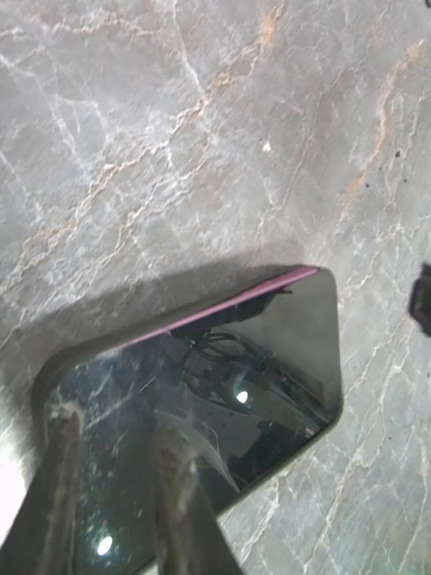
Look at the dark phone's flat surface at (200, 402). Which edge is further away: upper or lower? lower
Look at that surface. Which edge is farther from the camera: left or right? right
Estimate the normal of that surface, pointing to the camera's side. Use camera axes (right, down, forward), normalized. x=0.68, y=0.09, z=-0.73
